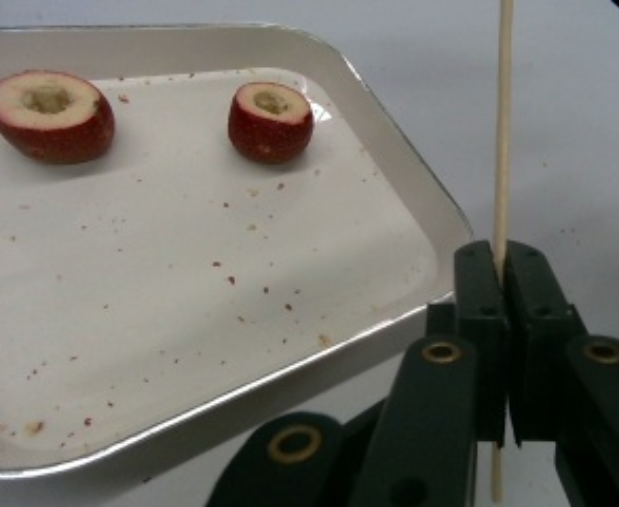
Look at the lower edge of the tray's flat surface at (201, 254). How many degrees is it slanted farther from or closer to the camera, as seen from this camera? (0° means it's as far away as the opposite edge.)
Closer to the camera by 34 degrees
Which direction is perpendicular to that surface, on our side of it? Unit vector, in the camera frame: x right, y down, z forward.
x=0.09, y=-0.56, z=-0.82
